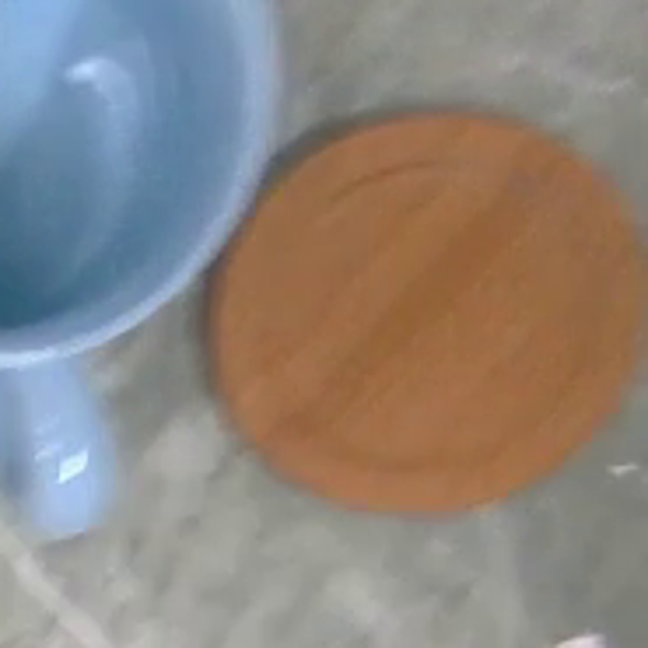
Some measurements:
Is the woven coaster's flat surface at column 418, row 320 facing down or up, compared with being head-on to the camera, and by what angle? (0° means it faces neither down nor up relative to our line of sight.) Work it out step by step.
Normal (right, down, forward): (0.31, -0.02, -0.95)
Result: 1 degree up

